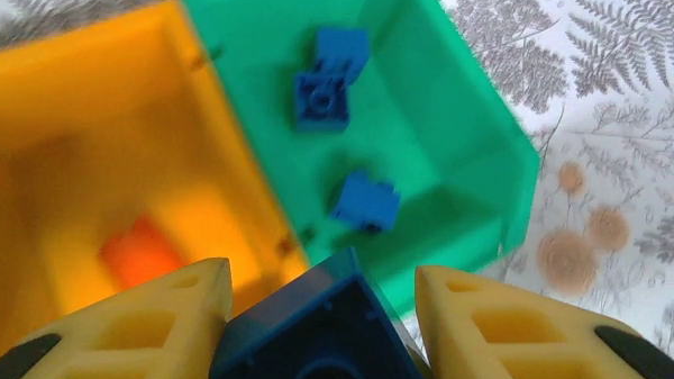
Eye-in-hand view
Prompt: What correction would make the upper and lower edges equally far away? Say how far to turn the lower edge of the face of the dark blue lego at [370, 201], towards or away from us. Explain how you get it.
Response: Normal (right, down, forward): [0.22, -0.19, -0.96]
Result: turn it away from us by 10°

